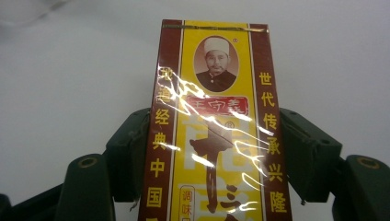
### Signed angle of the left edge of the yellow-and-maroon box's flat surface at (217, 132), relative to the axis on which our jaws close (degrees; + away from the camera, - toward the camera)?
0

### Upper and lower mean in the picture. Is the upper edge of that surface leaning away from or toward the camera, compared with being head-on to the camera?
Away.

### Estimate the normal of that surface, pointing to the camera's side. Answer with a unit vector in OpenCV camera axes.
[0.01, -0.39, -0.92]

